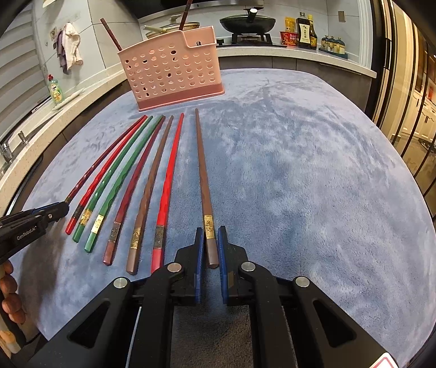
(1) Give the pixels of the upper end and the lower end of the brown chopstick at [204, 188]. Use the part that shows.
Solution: [197, 108] and [213, 268]
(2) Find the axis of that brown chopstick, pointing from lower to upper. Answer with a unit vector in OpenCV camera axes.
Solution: (-0.13, -0.72, 0.68)
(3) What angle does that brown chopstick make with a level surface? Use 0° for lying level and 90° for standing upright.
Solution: 1 degree.
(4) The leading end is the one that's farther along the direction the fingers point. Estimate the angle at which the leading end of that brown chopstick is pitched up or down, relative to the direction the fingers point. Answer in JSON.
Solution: {"direction": "up", "degrees": 34}
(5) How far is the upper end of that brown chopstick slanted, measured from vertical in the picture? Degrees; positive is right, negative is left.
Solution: -6
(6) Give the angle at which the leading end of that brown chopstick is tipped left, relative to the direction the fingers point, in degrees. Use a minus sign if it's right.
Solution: 7
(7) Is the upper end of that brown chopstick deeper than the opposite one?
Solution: Yep.
